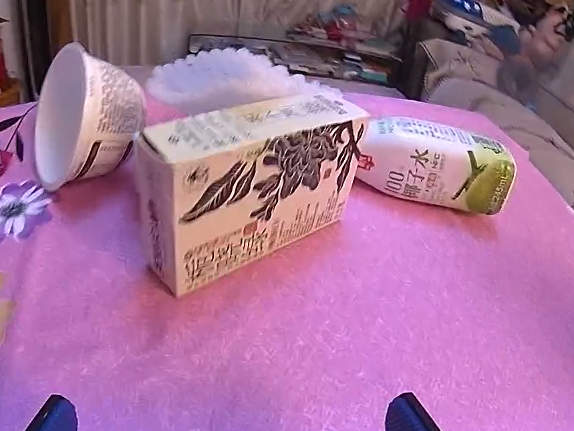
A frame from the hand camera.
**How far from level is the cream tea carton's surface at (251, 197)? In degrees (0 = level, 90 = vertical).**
89°

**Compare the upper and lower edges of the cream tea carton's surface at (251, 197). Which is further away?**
The lower edge

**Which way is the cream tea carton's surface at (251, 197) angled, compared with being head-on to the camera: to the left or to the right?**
To the right

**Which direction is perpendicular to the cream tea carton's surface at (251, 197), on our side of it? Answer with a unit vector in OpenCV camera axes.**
x=0.66, y=0.51, z=-0.55

